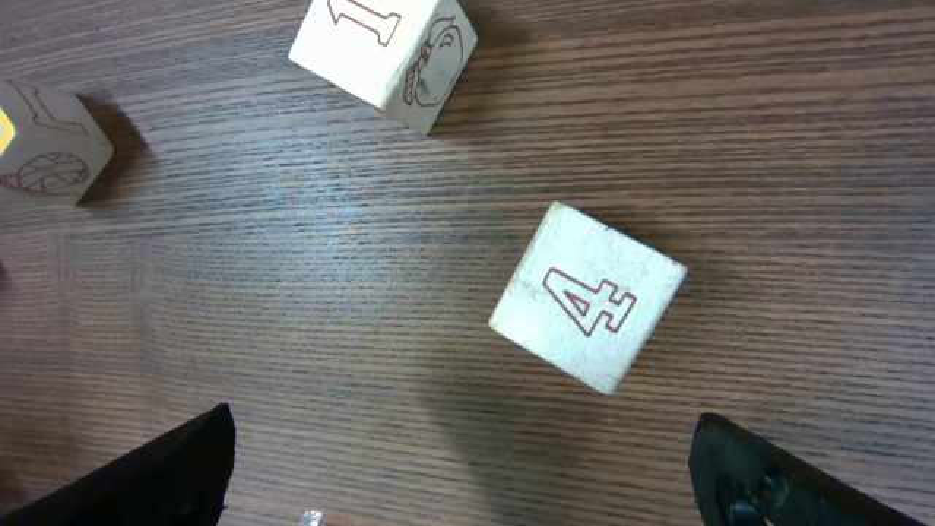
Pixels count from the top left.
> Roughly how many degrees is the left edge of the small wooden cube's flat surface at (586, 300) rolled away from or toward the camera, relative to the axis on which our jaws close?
15 deg away from the camera
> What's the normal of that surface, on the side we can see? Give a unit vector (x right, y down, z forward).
(-0.26, 0.05, -0.96)
